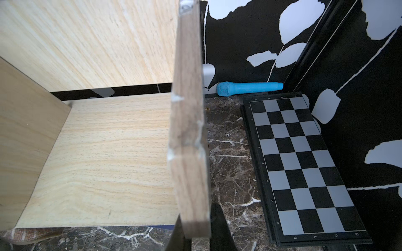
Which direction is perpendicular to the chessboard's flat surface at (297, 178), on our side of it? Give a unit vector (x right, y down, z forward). [-0.07, -0.48, -0.88]
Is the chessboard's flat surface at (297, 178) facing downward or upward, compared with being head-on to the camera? up
